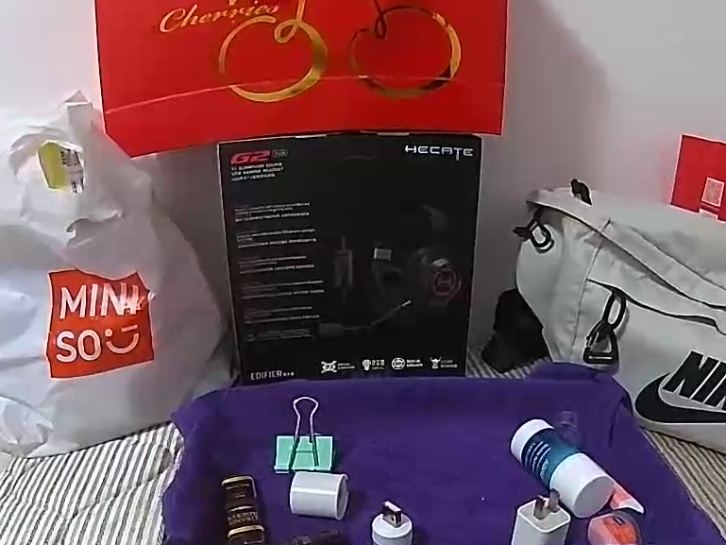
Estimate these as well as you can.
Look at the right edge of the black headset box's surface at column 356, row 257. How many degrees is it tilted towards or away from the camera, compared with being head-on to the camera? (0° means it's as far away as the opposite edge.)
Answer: away by 5°
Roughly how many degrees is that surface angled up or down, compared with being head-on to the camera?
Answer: down by 14°
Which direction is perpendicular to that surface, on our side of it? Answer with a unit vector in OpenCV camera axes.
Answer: [0.09, 0.26, -0.96]
